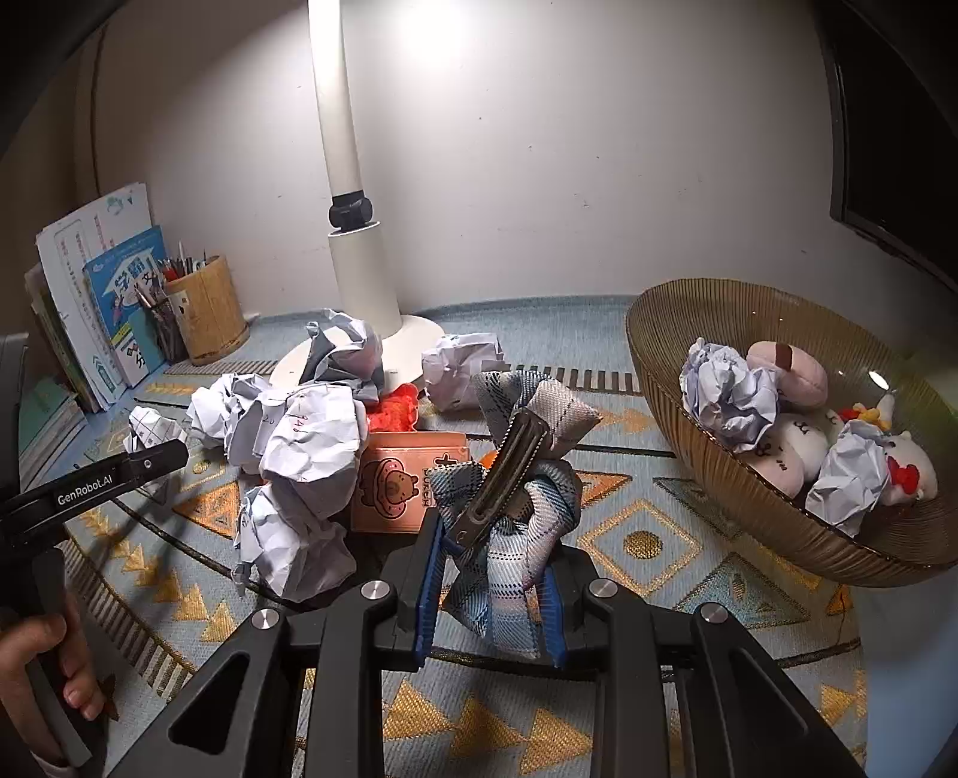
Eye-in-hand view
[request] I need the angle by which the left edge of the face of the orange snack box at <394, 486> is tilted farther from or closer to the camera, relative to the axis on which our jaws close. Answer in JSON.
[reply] {"direction": "closer", "degrees": 2}
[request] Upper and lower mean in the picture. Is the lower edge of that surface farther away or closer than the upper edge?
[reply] Closer.
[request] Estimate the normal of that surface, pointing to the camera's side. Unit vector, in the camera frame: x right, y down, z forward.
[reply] (0.02, -0.46, -0.89)
